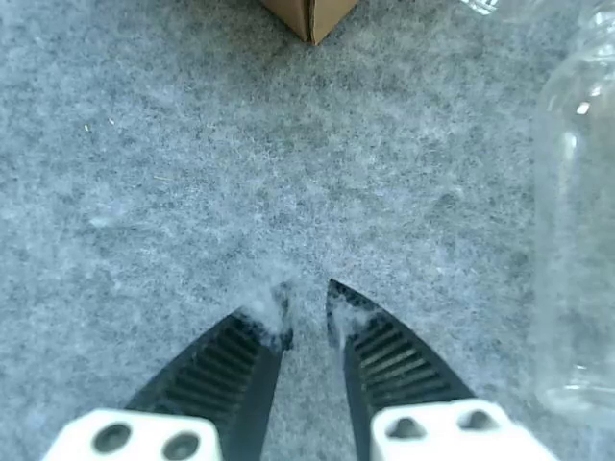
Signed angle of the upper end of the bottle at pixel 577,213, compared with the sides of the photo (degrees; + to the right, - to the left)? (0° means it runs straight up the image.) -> 1
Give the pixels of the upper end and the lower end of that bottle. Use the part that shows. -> 579,2 and 572,420
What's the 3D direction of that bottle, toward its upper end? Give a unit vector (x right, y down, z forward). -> [0.06, -1.00, 0.07]
